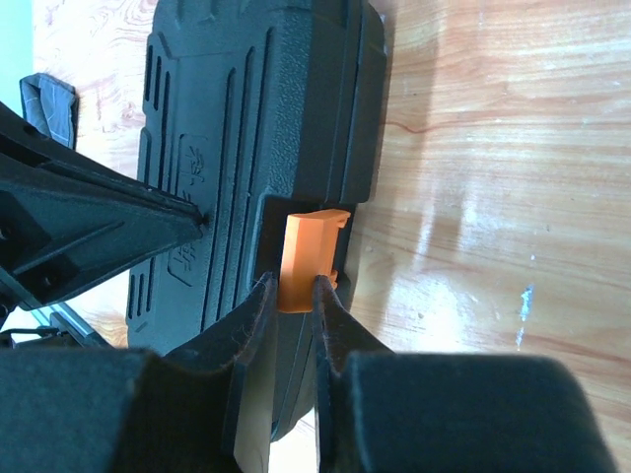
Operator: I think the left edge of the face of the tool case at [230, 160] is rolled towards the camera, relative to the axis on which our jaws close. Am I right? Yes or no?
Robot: no
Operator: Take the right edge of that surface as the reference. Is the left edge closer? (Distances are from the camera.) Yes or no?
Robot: no
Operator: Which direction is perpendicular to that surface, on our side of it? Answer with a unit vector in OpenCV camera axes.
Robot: x=-0.66, y=0.03, z=-0.75
